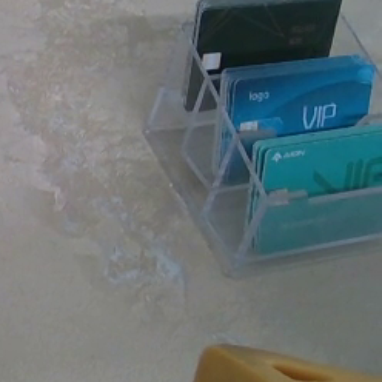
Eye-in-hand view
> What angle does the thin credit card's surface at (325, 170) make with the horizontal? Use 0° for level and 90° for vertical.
44 degrees
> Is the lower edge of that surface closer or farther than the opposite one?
Farther
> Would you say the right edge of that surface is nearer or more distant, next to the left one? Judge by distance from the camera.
More distant
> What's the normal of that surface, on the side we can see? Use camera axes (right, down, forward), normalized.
[0.64, 0.18, -0.75]
